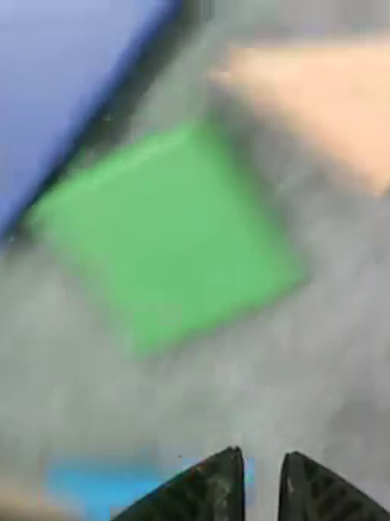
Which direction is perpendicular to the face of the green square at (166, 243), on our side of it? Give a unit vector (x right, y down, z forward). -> x=-0.18, y=0.37, z=-0.91
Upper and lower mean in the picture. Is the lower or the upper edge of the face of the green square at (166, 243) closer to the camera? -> The upper edge
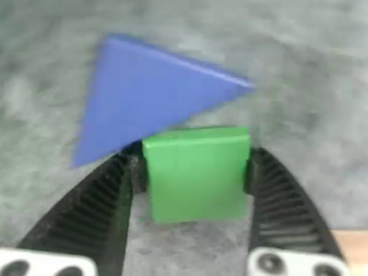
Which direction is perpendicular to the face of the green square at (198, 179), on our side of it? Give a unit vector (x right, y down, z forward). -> x=0.05, y=0.56, z=-0.83
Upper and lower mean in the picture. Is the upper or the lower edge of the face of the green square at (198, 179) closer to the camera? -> The upper edge
